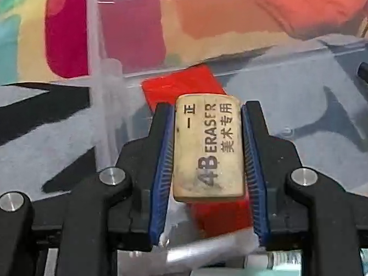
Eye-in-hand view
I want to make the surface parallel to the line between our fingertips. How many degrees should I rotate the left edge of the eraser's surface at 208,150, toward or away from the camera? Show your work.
Normal (right, down, forward): (-0.06, -0.33, -0.94)
Line between the fingertips: (1.00, 0.01, -0.06)
Result: 0 degrees.
